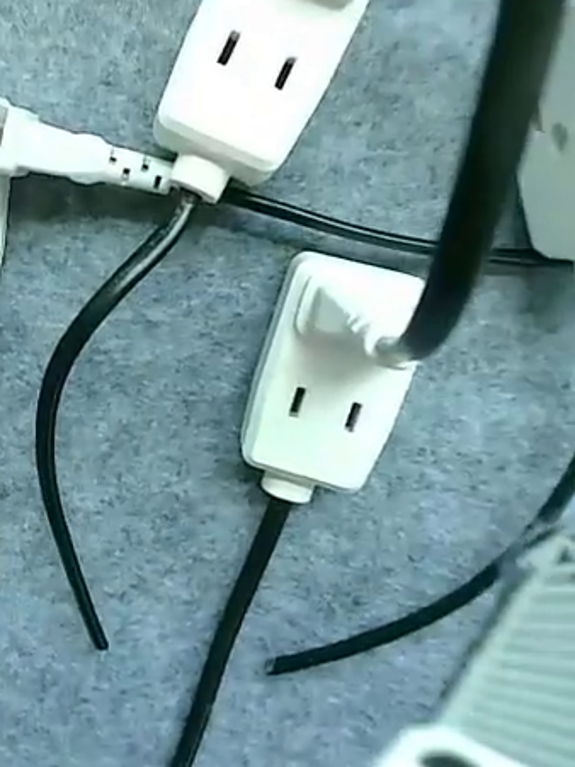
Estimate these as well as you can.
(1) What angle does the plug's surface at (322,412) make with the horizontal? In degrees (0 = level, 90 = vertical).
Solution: 3°
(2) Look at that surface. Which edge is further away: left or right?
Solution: the right edge
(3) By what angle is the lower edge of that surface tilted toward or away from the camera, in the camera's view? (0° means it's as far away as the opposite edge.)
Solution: away from the camera by 18°
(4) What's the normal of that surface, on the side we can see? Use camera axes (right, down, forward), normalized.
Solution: [0.12, 0.27, -0.95]
